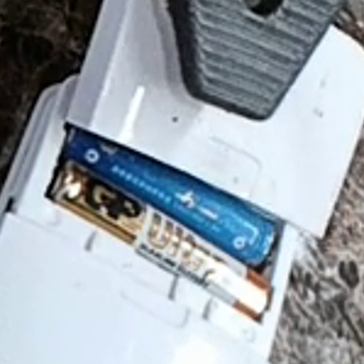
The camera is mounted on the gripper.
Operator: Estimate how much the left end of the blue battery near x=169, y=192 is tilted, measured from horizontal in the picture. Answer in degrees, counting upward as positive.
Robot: 27
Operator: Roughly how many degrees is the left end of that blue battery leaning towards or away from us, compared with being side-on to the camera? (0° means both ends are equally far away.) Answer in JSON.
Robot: {"direction": "towards", "degrees": 21}
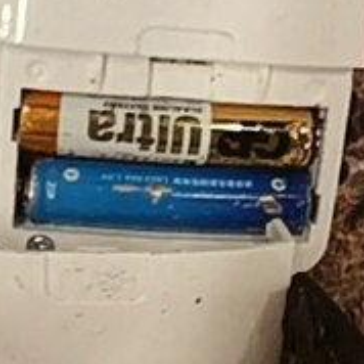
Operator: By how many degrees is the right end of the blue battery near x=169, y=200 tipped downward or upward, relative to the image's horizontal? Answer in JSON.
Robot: {"direction": "down", "degrees": 3}
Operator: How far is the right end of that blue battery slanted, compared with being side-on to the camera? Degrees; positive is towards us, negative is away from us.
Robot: -7
